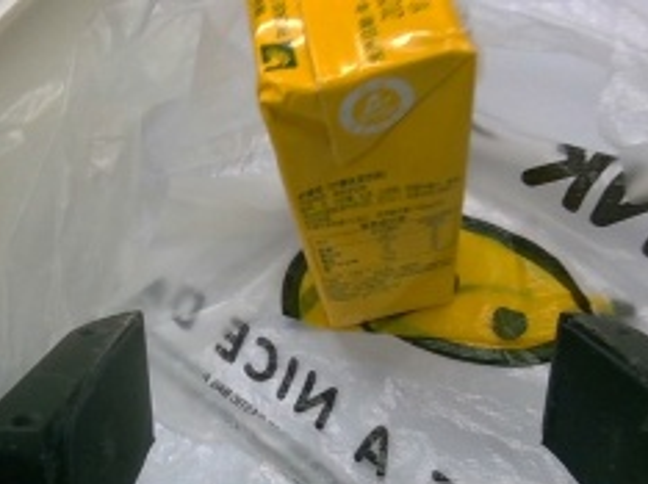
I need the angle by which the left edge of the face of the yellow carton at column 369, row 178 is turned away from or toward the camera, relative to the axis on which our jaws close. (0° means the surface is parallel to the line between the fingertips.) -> toward the camera by 8°
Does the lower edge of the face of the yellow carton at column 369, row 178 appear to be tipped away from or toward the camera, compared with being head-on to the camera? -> away from the camera
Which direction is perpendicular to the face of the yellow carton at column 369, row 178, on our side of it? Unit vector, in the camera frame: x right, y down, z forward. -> (0.14, 0.82, -0.56)
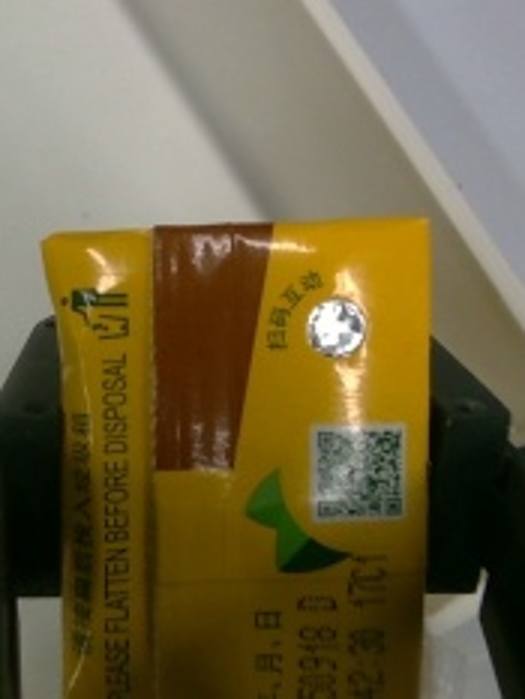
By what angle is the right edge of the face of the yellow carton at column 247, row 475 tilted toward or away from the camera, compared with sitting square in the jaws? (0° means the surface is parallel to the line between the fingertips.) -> toward the camera by 1°
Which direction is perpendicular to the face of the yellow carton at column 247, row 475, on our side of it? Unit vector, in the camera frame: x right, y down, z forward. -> (0.10, 0.06, -0.99)
